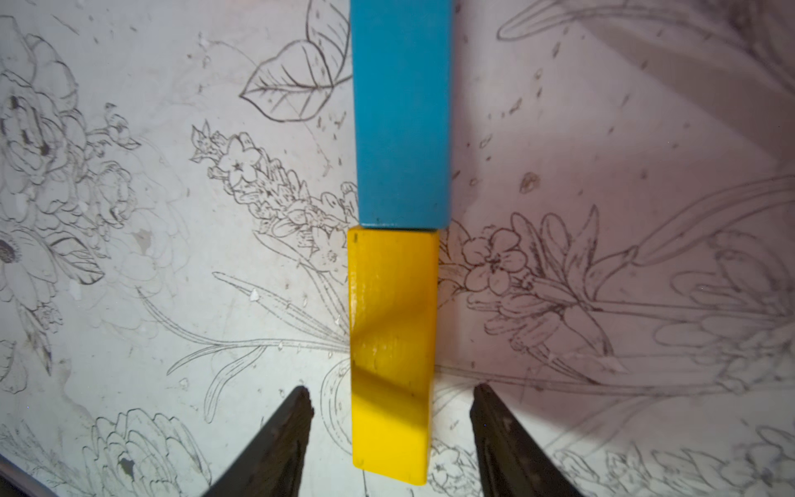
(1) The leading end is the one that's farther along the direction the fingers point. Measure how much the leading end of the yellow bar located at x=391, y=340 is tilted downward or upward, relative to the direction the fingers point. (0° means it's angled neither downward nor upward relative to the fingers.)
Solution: Up by 74°
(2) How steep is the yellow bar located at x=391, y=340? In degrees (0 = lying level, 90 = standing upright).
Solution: 1°
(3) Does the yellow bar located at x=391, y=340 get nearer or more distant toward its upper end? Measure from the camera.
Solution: Nearer
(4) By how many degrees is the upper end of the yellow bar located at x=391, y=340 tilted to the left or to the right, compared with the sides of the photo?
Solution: Right by 2°
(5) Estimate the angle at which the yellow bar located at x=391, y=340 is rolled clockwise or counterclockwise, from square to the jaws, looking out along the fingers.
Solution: CW by 2°
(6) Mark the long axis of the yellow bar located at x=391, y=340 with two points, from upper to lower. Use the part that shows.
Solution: x=395, y=227 and x=386, y=483
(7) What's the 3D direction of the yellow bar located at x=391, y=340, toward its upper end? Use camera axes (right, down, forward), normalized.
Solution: [0.04, -0.98, -0.20]
